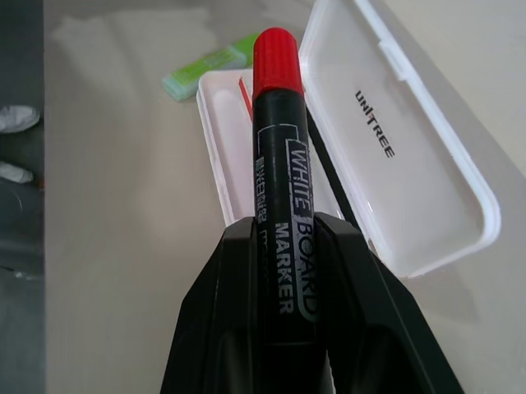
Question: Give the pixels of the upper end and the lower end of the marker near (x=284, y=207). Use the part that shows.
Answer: (x=276, y=27) and (x=292, y=392)

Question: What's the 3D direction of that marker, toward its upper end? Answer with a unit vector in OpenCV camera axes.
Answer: (-0.01, -0.89, 0.45)

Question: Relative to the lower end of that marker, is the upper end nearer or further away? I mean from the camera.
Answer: further away

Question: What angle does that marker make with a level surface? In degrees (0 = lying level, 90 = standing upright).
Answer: 2 degrees

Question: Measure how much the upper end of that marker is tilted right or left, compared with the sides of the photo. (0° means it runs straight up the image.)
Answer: left by 3 degrees

